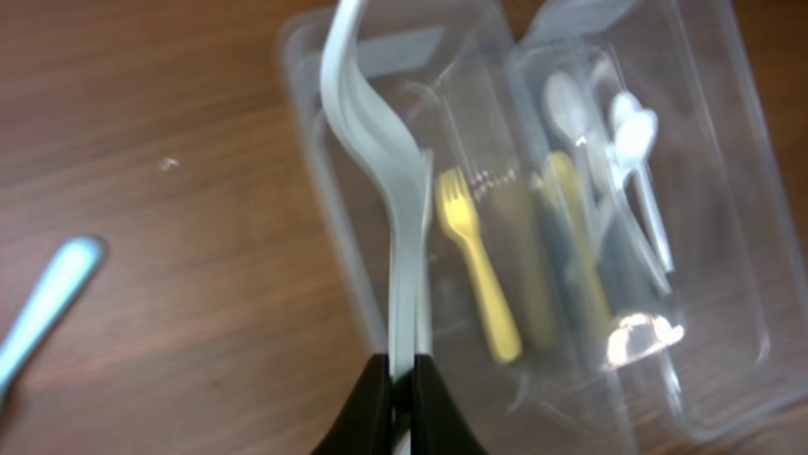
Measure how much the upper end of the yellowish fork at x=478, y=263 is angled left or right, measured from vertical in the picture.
Left by 19°
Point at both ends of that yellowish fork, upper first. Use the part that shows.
x=445, y=172 and x=512, y=361
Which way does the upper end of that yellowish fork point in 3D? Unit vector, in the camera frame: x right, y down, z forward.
x=-0.34, y=-0.94, z=-0.03
